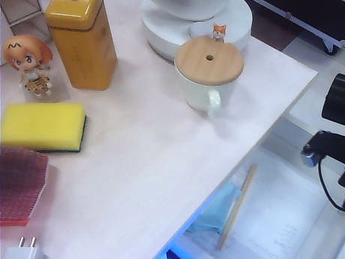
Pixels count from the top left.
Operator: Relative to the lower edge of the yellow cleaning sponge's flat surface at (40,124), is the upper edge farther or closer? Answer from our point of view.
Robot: Farther
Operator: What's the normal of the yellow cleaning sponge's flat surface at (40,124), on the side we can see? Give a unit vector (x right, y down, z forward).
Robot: x=-0.04, y=-0.59, z=-0.81
